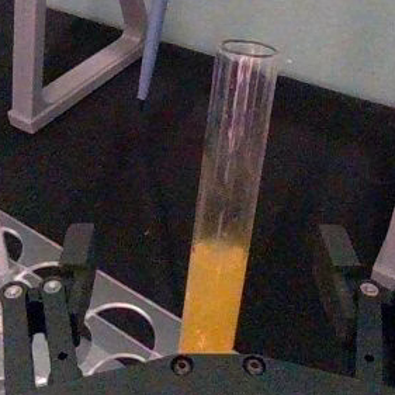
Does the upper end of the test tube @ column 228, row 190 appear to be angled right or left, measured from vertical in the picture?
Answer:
Right
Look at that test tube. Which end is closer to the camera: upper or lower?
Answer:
The upper end
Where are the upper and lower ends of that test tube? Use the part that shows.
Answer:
column 251, row 41 and column 202, row 356
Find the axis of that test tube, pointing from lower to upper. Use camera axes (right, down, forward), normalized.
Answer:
[0.12, -0.85, -0.51]
